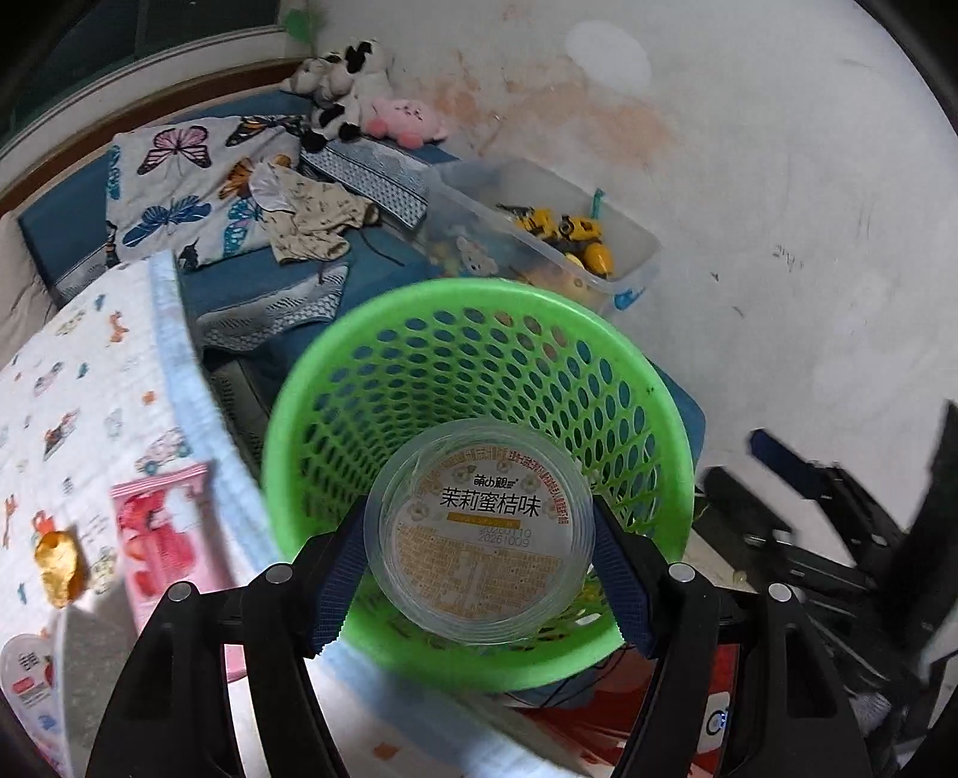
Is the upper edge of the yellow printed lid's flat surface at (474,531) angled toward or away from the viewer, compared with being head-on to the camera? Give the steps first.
Normal (right, down, forward): (-0.14, -0.50, -0.86)
Result: away
